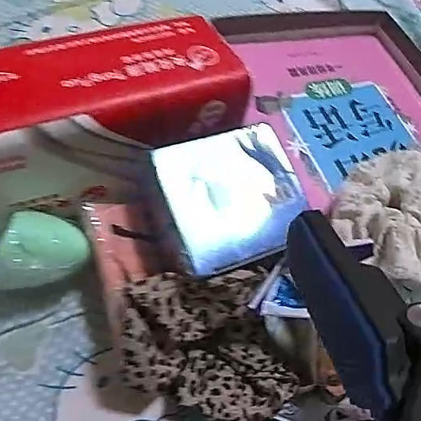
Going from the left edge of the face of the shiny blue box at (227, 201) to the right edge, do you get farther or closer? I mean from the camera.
Farther

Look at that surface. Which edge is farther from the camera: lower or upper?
Upper

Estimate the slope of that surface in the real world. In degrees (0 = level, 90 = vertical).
4°

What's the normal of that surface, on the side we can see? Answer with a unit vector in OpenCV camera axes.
x=0.24, y=-0.40, z=-0.88

